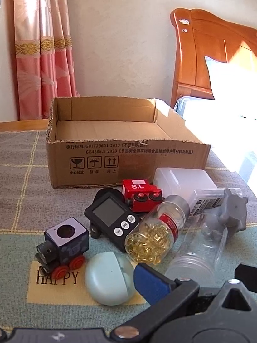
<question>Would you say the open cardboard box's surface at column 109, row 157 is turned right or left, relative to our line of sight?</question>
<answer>right</answer>
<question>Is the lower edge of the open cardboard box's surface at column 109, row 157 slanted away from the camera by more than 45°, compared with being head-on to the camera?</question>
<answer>no</answer>
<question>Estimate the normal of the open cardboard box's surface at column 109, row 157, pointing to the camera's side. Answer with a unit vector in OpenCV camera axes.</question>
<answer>(0.25, 0.56, -0.79)</answer>
